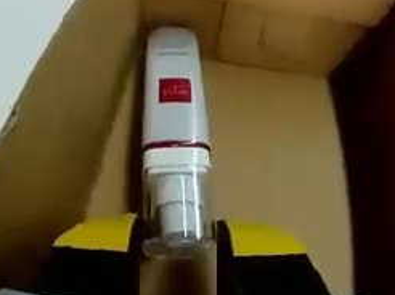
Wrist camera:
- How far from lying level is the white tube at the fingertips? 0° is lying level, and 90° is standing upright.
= 0 degrees
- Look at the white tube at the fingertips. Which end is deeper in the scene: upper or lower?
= upper
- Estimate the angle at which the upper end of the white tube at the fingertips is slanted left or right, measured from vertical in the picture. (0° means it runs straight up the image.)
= left by 3 degrees
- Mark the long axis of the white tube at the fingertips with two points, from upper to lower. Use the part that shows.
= (171, 27) and (183, 255)
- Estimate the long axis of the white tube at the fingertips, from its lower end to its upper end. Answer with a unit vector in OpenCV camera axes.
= [-0.08, -0.86, 0.50]
